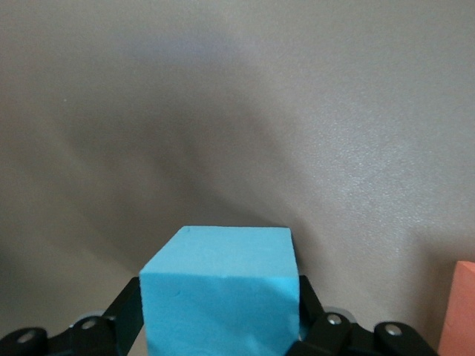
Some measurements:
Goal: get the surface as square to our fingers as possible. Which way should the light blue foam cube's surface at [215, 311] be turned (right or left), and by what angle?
Turn it right by 5°
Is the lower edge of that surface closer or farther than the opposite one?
Farther
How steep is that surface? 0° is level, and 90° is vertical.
2°
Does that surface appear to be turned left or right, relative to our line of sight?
Left
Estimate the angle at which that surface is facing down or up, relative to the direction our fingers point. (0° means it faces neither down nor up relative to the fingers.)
0°
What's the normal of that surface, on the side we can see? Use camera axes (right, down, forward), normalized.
(-0.08, 0.12, -0.99)
